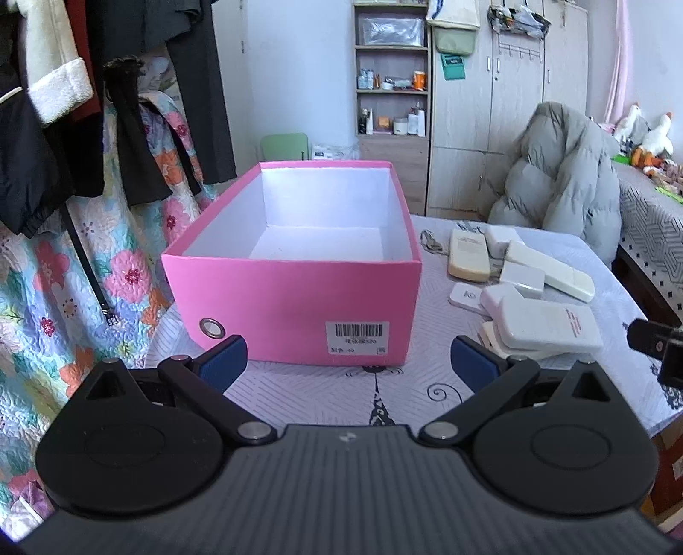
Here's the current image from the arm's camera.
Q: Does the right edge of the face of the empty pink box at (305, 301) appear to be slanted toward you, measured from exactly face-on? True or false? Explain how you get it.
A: Normal (right, down, forward): x=-0.08, y=0.55, z=-0.83
Result: True
